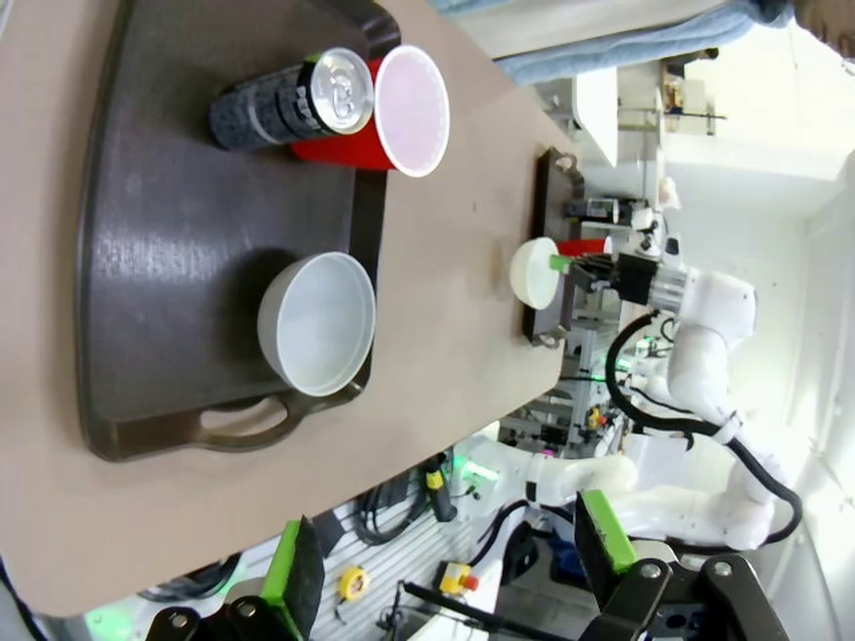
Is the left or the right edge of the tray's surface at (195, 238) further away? Right
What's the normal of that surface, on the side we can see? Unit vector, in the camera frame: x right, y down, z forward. x=0.86, y=0.14, z=-0.50
